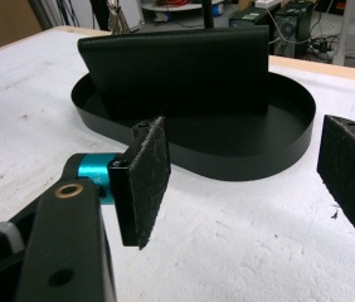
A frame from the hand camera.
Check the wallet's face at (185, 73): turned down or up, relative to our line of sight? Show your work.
Normal (right, down, forward): x=-0.16, y=0.69, z=-0.70
Result: down
